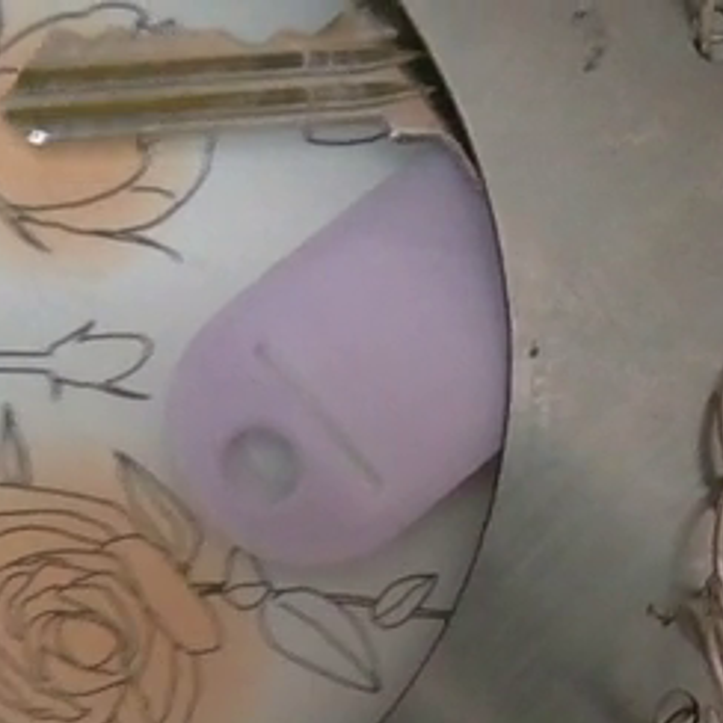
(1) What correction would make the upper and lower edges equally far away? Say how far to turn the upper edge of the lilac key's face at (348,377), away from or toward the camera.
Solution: Turn it toward the camera by 7°
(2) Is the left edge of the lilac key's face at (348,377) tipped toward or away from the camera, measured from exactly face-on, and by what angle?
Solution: Toward the camera by 12°
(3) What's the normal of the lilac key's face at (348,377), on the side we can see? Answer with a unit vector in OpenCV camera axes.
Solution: [0.21, -0.13, -0.97]
